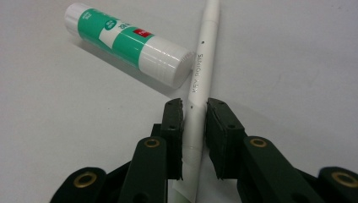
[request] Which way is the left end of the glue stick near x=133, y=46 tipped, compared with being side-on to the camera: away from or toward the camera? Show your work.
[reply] Ends: left x=66, y=11; right x=188, y=74
Axis, right to left (right, down, forward): [-0.84, -0.48, 0.26]
Result: Away from the camera
